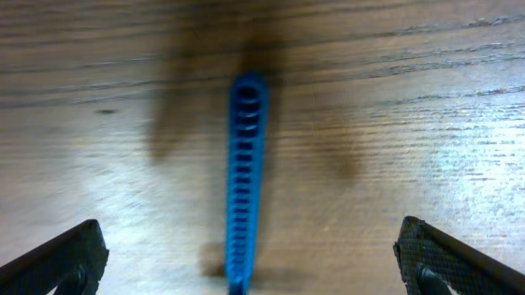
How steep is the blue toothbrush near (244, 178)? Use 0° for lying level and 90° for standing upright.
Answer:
1°
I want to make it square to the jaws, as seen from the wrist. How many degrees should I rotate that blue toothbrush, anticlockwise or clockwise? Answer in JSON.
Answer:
{"turn": "anticlockwise", "degrees": 3}
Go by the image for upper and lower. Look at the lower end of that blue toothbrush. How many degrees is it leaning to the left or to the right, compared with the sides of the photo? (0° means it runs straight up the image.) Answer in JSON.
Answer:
{"direction": "left", "degrees": 3}
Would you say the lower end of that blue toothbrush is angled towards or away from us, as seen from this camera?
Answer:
away
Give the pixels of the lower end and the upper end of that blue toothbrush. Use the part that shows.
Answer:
(238, 294) and (250, 73)
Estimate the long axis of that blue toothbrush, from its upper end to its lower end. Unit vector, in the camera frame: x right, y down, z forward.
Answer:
(-0.07, 0.84, 0.54)
